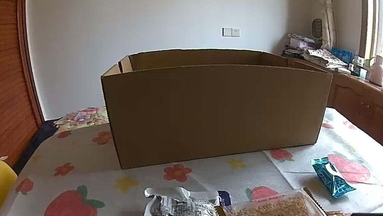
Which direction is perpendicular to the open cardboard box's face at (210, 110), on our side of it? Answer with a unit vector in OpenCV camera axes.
[0.18, 0.38, -0.91]
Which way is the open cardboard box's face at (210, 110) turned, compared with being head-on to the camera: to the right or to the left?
Right.
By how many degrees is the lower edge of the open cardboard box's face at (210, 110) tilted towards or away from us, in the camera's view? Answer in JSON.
{"direction": "away", "degrees": 24}
